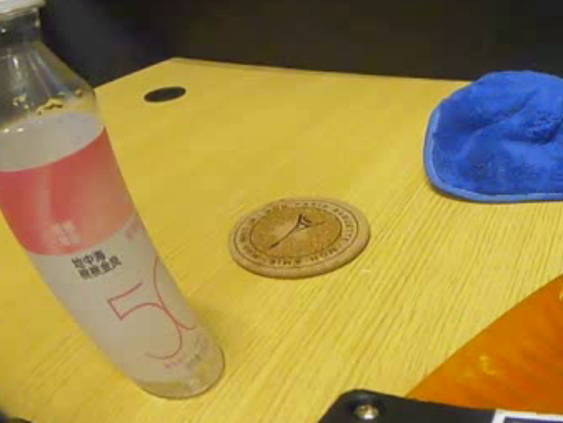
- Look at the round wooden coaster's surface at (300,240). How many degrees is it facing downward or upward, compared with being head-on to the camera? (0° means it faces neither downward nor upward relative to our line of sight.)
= Upward by 54°.
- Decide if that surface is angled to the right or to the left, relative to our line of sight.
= To the left.
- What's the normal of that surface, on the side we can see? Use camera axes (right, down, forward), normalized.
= (-0.25, -0.82, -0.52)
